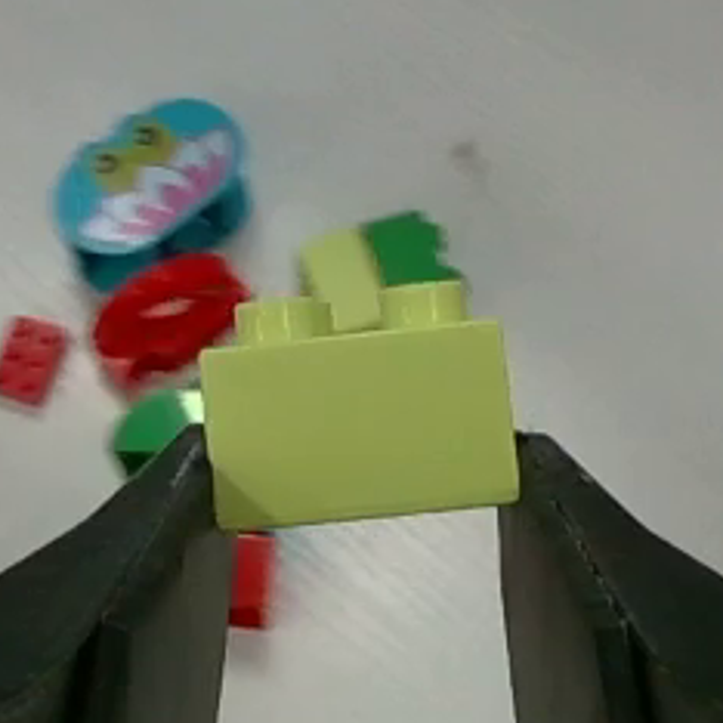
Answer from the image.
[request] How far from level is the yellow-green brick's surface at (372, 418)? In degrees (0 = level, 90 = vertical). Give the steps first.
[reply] Normal (right, down, forward): (-0.07, 0.06, -1.00)
Up: (0.03, -0.38, -0.92)
Result: 27°
